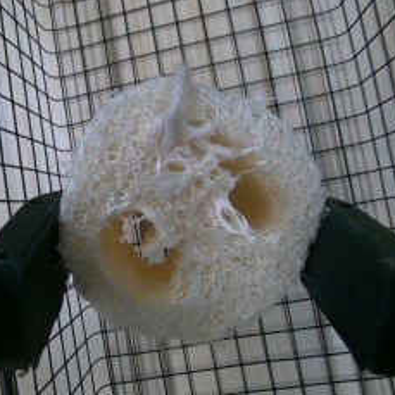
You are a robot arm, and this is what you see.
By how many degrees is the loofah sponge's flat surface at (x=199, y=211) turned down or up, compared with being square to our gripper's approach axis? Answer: Up by 18 deg.
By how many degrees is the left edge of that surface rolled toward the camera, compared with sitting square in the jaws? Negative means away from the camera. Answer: 4
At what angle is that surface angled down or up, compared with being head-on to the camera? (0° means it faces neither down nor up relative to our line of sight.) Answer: Down by 4 deg.
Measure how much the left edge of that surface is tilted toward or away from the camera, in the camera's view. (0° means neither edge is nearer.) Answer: Toward the camera by 12 deg.
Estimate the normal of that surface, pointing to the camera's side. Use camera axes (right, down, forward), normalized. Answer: x=0.20, y=0.03, z=-0.98
